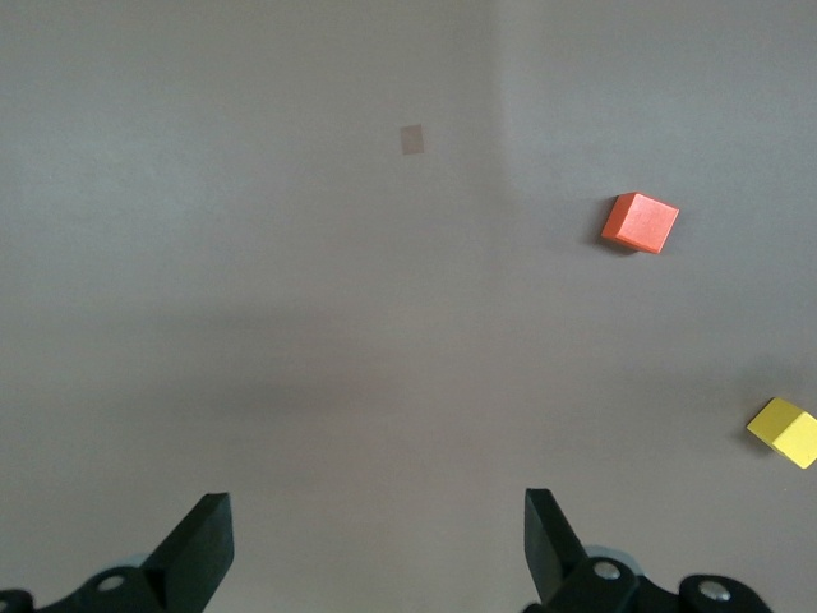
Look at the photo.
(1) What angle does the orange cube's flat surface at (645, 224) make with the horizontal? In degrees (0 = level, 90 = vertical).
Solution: 4°.
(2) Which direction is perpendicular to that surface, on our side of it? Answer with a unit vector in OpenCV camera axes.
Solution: (0.01, 0.12, -0.99)
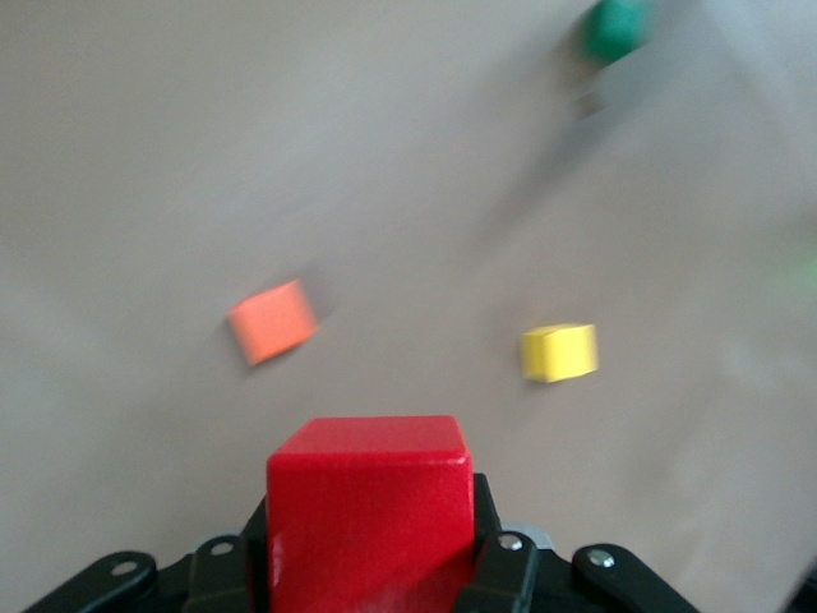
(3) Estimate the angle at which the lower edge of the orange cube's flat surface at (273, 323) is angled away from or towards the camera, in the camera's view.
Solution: 2° towards.
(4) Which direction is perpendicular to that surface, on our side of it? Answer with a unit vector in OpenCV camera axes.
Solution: (0.33, -0.07, -0.94)
